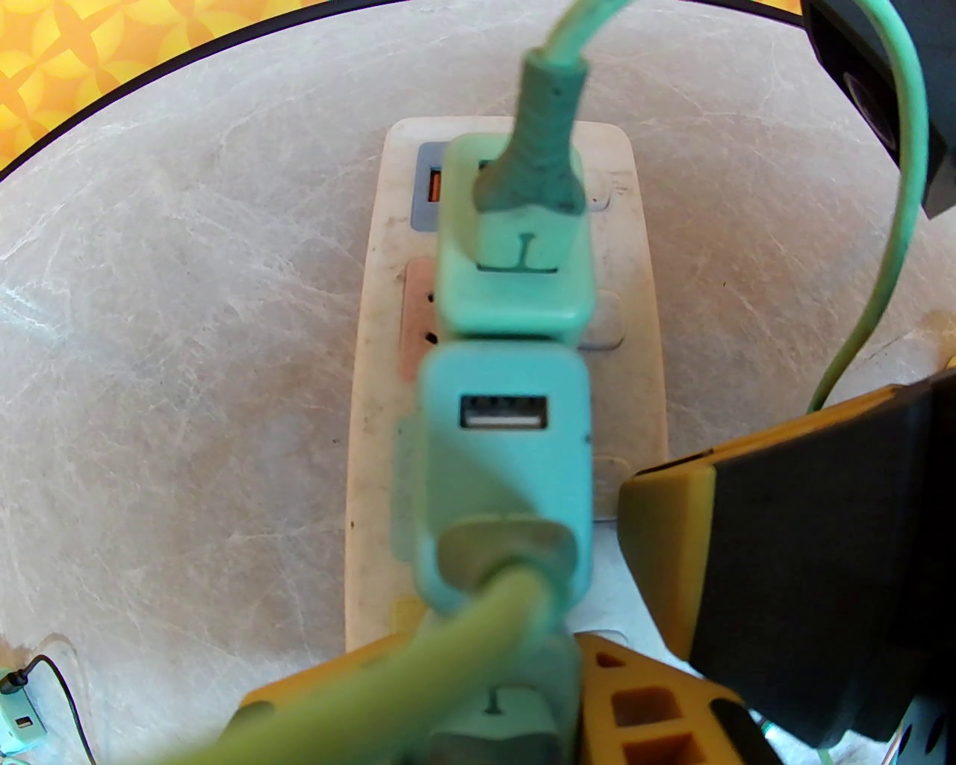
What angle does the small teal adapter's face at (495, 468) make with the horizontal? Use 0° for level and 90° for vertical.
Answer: 1°
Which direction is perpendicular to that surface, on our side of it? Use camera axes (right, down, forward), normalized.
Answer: (-0.01, -0.27, -0.96)
